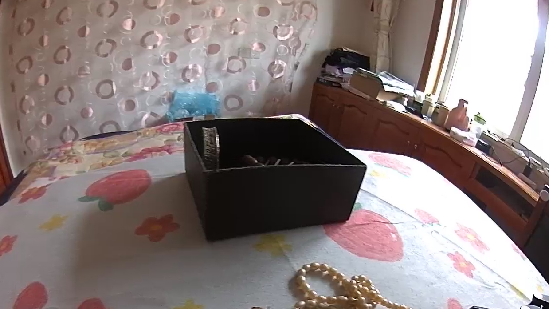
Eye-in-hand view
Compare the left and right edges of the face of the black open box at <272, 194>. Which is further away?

Right

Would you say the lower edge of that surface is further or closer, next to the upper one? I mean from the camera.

Further

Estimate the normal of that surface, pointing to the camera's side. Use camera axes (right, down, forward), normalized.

x=0.37, y=0.39, z=-0.84

